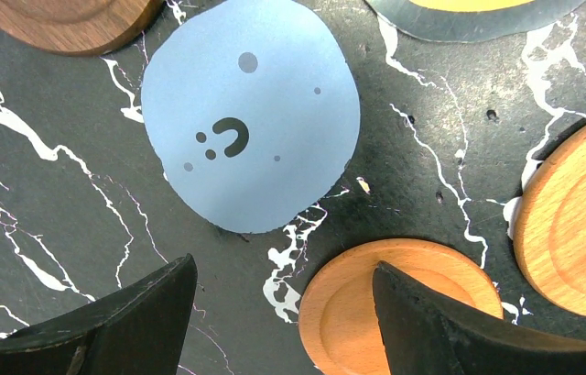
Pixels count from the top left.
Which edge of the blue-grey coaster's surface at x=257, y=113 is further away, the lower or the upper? lower
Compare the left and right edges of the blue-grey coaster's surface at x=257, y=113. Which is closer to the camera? right
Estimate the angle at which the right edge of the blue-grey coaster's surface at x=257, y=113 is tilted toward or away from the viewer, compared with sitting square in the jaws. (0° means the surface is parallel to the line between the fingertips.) toward by 7 degrees
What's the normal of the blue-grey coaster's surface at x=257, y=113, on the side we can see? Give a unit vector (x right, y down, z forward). x=-0.11, y=0.33, z=-0.94
